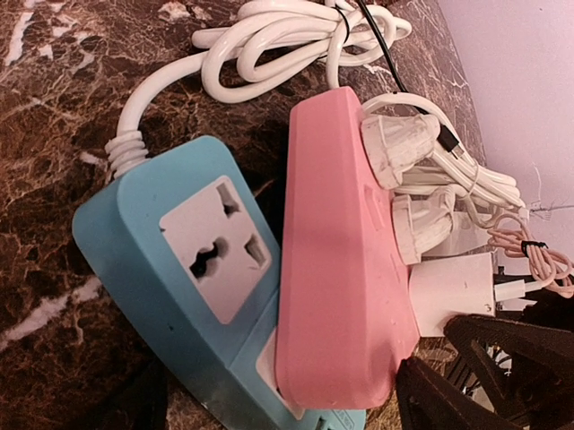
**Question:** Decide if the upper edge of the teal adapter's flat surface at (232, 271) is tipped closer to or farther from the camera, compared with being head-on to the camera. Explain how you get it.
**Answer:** Normal (right, down, forward): x=0.80, y=-0.27, z=-0.54
Result: farther

